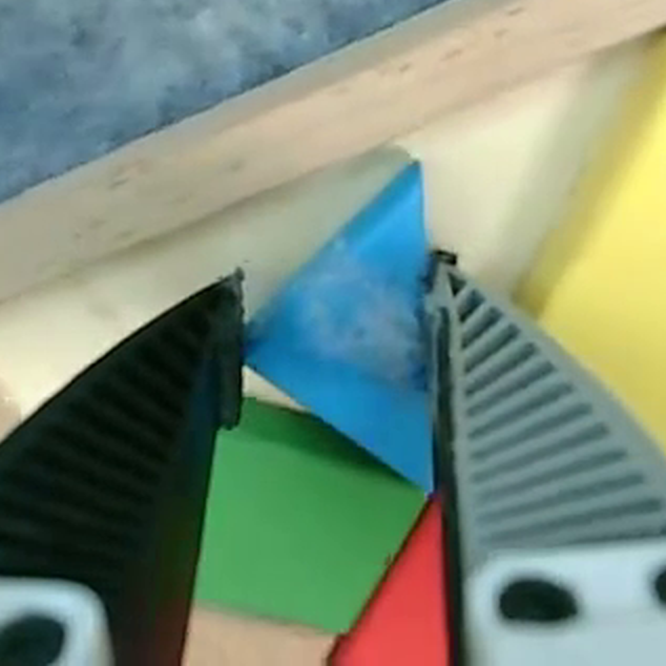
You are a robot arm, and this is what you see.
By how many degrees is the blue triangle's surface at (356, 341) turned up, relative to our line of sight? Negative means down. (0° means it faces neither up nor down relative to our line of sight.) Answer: -31
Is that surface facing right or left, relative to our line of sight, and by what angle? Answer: right by 2°
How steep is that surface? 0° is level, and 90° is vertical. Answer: 7°
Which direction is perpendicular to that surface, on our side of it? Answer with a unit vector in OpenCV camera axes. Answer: (0.00, 0.51, -0.86)
